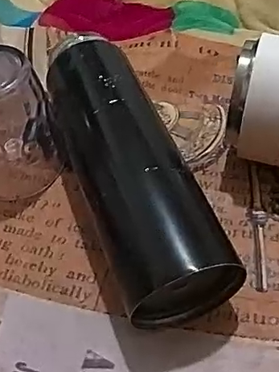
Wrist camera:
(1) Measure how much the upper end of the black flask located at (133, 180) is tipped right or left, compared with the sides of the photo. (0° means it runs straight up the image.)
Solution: Left by 28 deg.
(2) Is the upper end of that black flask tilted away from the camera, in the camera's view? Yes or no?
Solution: Yes.
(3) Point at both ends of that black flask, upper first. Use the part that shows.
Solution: (62, 43) and (206, 315)
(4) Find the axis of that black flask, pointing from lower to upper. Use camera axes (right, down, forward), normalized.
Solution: x=-0.38, y=-0.72, z=0.58
